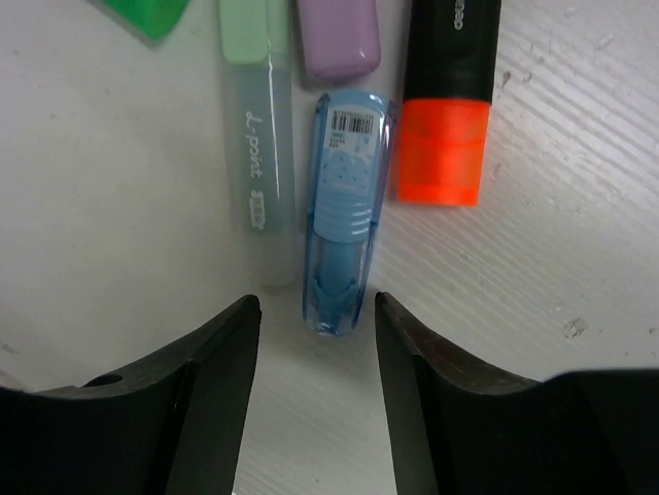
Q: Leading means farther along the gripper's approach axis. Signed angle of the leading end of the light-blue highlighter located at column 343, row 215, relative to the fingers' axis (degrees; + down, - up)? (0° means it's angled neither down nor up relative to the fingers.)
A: -55
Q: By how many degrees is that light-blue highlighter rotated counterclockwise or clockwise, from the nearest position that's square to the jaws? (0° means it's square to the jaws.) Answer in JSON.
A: {"direction": "clockwise", "degrees": 8}
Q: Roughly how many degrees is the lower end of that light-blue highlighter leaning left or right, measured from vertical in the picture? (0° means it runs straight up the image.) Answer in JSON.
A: {"direction": "left", "degrees": 6}
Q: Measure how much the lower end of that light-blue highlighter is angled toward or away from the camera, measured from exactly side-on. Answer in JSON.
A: {"direction": "away", "degrees": 11}
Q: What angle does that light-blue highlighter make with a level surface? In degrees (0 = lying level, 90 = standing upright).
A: 3°
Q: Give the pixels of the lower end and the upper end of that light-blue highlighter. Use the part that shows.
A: column 329, row 335 and column 357, row 89
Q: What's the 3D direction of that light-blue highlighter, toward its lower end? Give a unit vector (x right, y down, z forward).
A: (-0.10, 0.96, 0.25)
